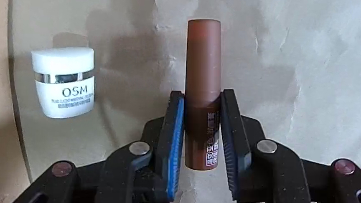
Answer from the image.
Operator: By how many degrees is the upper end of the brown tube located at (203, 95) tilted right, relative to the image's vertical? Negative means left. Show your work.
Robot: Ends: upper (203, 19); lower (202, 171)
Result: 0
